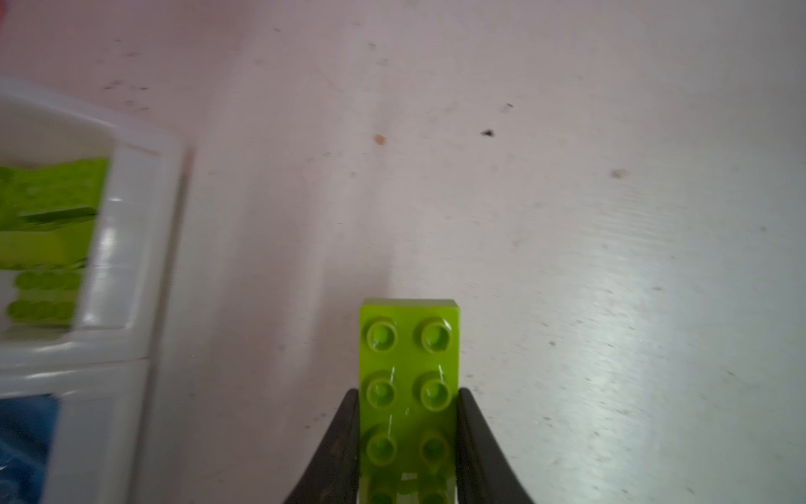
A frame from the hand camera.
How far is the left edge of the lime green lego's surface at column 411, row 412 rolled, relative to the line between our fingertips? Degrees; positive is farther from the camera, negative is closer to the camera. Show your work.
Normal (right, down, forward): x=0.02, y=0.01, z=-1.00
Line between the fingertips: x=1.00, y=0.00, z=0.00
Result: -1
